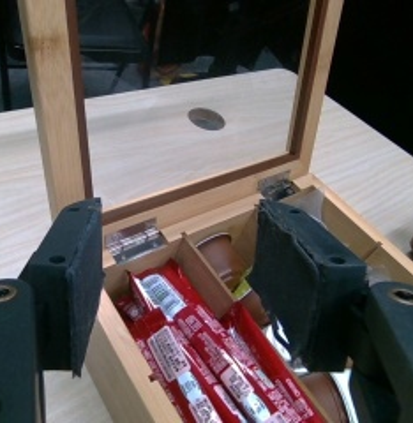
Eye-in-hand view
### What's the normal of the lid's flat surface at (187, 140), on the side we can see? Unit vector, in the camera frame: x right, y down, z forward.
[0.67, 0.39, -0.64]

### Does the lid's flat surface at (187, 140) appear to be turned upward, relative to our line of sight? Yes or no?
no

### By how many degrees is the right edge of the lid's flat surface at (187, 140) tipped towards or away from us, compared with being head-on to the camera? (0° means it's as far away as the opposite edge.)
away by 41 degrees

